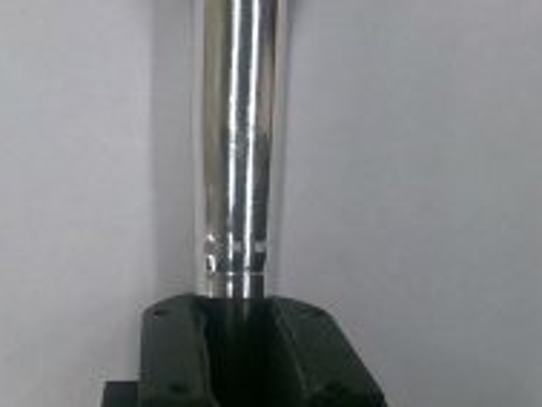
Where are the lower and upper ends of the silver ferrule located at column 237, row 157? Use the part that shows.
column 230, row 297 and column 245, row 0
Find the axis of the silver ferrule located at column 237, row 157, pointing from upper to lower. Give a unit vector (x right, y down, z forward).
x=-0.05, y=1.00, z=-0.07
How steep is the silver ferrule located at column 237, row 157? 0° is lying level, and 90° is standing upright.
1°
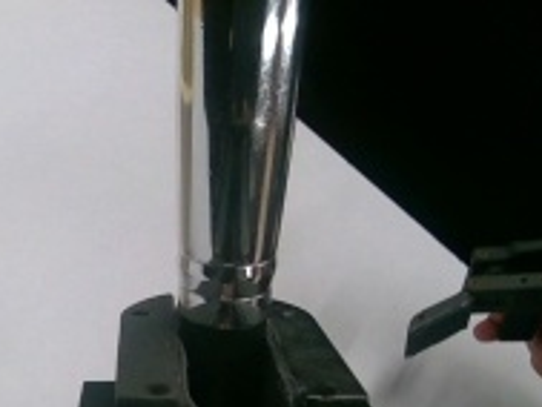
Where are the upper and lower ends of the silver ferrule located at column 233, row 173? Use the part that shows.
column 242, row 1 and column 224, row 325
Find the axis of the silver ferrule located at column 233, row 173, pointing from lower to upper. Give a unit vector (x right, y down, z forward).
x=0.07, y=-0.95, z=-0.31
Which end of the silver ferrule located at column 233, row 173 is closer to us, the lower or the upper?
Upper
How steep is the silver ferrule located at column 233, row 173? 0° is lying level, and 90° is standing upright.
57°
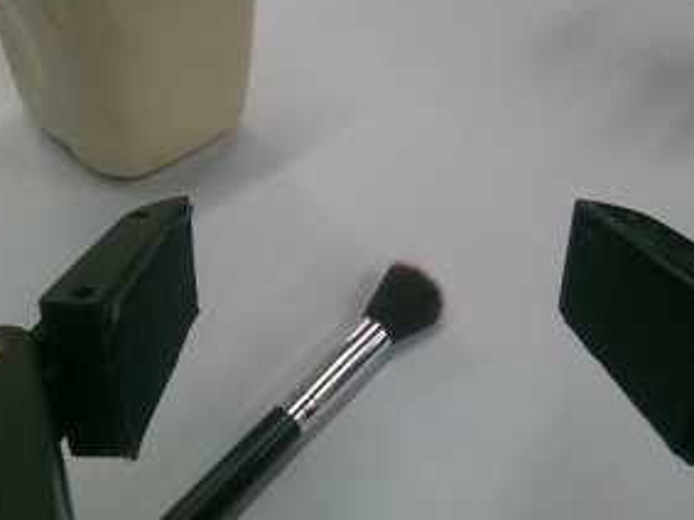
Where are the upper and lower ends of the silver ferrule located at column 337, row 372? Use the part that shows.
column 380, row 326 and column 293, row 420
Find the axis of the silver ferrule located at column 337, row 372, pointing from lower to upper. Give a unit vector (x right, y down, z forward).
x=0.61, y=-0.54, z=0.58
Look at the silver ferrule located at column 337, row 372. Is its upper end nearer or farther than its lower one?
Farther
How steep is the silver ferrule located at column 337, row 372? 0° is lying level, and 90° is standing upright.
1°
